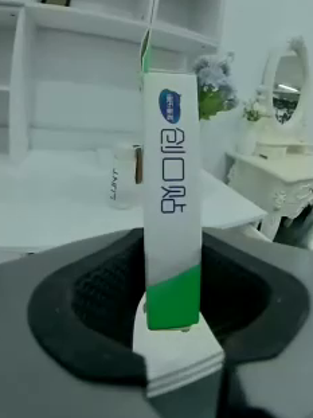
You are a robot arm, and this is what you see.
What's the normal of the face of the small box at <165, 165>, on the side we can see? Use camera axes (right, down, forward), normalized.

(0.08, 0.17, -0.98)

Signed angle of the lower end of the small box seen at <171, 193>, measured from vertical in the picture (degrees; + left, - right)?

-1

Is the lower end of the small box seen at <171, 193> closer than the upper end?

No.

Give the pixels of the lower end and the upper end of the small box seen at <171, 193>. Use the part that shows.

<171, 329> and <168, 71>

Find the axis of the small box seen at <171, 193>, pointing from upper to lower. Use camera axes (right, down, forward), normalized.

(0.01, 0.98, 0.19)

